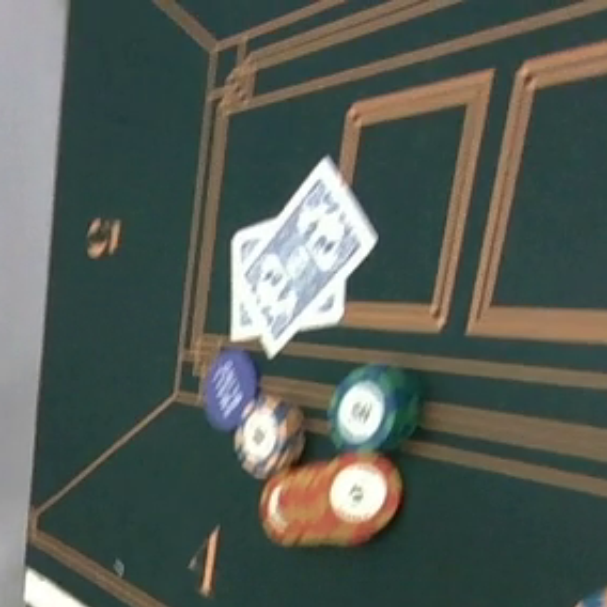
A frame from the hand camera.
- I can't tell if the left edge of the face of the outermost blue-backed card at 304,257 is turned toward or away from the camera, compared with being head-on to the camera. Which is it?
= Away
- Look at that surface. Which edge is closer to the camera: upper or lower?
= Lower
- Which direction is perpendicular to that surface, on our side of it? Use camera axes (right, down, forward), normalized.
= x=-0.73, y=-0.09, z=-0.67
